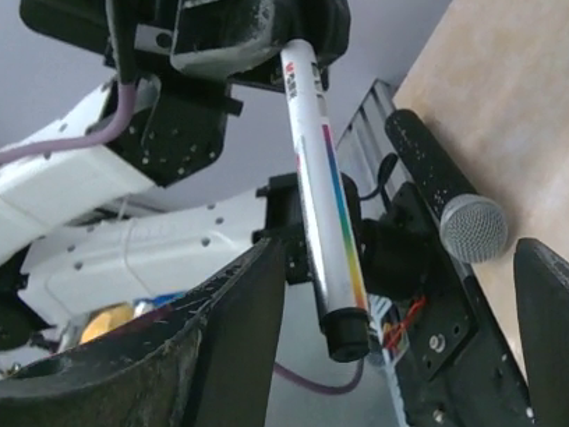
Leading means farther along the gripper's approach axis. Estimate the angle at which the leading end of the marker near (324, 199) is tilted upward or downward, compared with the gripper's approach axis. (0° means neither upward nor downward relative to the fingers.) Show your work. Ends: upper (294, 40); lower (355, 360)
Axis, lower to upper (right, down, forward): (-0.12, -0.82, 0.56)
Fingers: (0.13, -0.81, 0.57)
Result: upward by 4°
